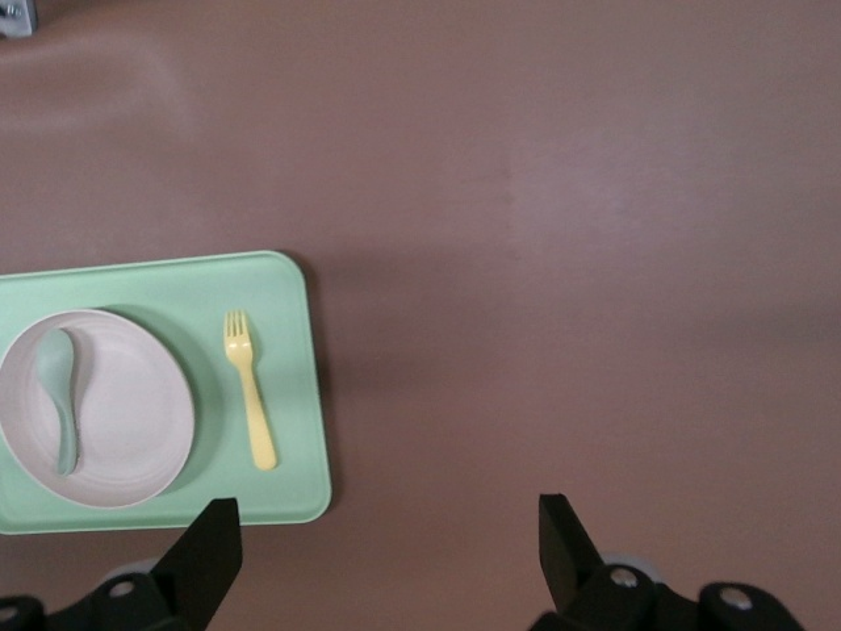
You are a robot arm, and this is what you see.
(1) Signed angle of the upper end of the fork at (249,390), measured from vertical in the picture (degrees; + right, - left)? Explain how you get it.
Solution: Ends: upper (231,311); lower (267,470)
Result: -13
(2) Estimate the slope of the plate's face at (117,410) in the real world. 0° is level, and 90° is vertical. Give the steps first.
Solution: Normal (right, down, forward): x=-0.01, y=0.17, z=-0.99
Up: x=-0.08, y=0.16, z=-0.98
Result: 4°
